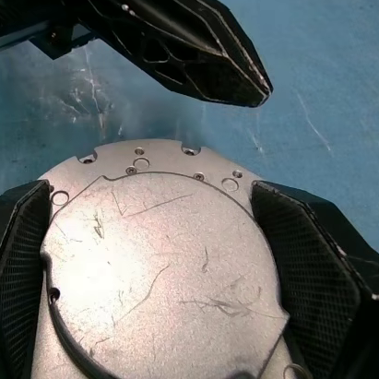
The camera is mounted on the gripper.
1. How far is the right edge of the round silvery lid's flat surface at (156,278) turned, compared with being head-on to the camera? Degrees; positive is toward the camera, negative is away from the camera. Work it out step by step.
Normal (right, down, forward): (0.15, -0.66, -0.74)
Result: -6
